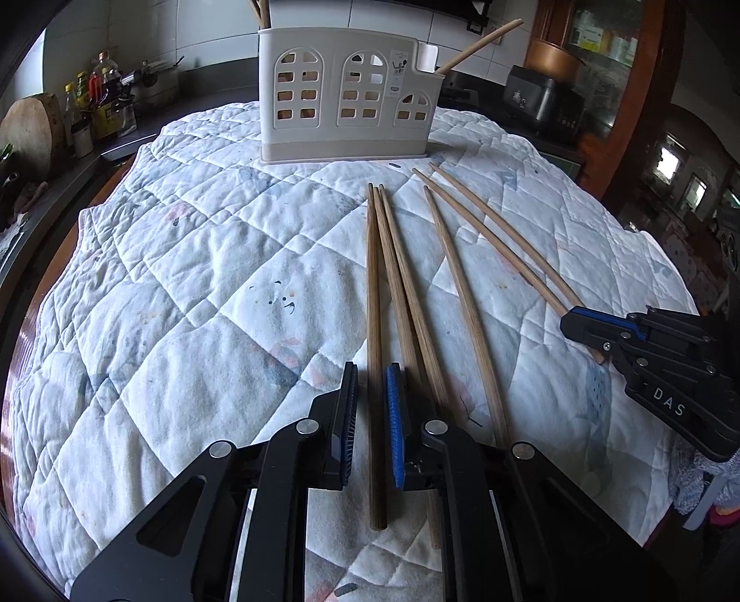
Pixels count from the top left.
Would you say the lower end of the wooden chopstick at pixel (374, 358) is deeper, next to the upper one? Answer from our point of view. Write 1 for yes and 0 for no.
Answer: 0
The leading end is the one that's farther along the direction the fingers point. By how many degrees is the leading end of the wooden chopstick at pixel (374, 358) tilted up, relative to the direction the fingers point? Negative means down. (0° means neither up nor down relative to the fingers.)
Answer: 36
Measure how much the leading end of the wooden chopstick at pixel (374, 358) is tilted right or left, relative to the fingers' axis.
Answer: 1° left.
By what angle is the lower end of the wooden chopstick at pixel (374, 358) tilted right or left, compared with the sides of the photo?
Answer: 1° right.
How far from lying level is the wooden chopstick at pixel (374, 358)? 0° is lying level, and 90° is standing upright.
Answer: 0°.
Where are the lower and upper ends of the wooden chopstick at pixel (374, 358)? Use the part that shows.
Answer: (378, 530) and (371, 184)
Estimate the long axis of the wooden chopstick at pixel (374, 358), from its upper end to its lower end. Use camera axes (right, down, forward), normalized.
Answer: (0.01, 0.78, -0.63)
